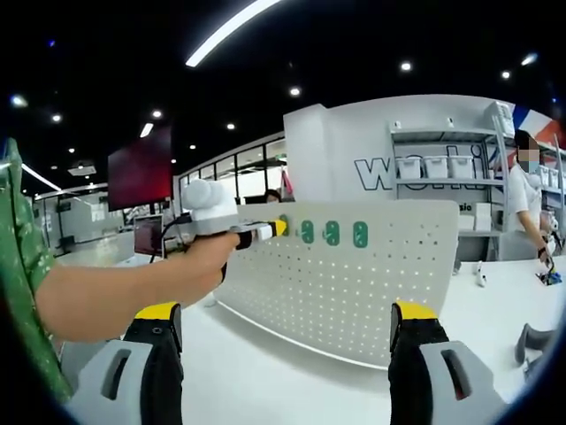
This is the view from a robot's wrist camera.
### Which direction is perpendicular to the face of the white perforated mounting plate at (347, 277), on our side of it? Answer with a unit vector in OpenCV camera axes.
[-0.62, 0.12, -0.78]

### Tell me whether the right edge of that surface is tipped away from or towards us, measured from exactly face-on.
Towards us.

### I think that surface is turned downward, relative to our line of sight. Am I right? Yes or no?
Yes.

